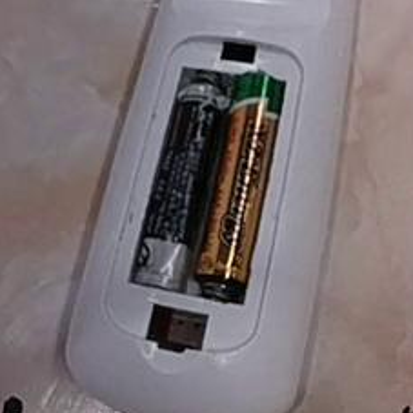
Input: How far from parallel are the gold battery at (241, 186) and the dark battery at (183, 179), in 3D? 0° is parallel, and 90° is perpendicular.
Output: 1°.
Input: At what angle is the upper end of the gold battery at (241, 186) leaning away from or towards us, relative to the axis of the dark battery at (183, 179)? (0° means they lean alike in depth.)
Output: Away by 1°.
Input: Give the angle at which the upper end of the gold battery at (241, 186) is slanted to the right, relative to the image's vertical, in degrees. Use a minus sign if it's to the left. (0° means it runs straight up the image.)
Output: 12
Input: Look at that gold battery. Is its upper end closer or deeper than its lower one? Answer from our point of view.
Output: Deeper.
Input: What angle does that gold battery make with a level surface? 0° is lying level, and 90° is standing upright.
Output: 0°.
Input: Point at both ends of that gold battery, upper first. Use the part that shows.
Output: (265, 73) and (216, 299)
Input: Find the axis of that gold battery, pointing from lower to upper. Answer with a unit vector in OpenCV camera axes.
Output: [0.22, -0.94, 0.27]
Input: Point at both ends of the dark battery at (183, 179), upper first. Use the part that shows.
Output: (210, 71) and (155, 287)
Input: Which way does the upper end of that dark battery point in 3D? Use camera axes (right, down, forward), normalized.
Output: [0.22, -0.94, 0.25]
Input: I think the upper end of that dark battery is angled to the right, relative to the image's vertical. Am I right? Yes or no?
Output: Yes.
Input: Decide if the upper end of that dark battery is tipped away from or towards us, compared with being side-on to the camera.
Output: Away.
